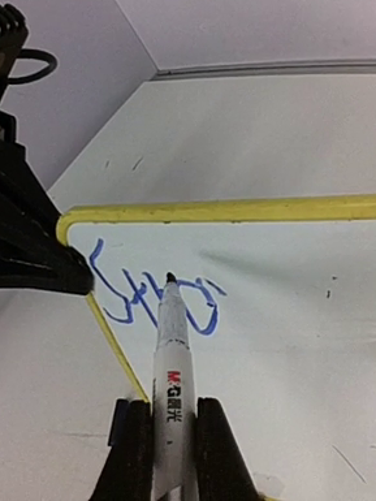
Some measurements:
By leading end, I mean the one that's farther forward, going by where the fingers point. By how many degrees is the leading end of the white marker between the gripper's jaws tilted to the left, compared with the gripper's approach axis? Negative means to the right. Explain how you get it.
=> Ends: upper (173, 273); lower (174, 500)
Axis, lower to upper (right, down, forward): [-0.03, -0.51, 0.86]
Fingers: [-0.03, -0.56, 0.83]
Result: 0
